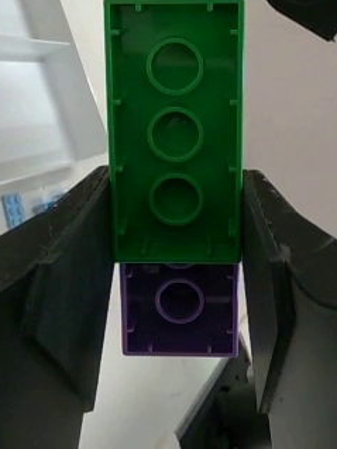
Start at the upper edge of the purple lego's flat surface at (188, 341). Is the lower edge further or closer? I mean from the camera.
further

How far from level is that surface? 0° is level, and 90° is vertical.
77°

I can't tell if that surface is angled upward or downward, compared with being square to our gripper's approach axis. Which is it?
up

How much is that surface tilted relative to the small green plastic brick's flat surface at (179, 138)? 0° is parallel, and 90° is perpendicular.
2°

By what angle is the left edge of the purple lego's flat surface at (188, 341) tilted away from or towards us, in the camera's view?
6° away

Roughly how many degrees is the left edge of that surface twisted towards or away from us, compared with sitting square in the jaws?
3° away

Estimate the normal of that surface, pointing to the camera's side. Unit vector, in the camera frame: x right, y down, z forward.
[-0.12, 0.30, -0.95]

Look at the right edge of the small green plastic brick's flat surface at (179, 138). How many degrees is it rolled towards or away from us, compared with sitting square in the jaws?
2° towards

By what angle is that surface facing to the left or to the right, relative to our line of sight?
5° left

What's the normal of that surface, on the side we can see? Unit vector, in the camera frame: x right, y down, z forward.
[-0.11, 0.26, -0.96]

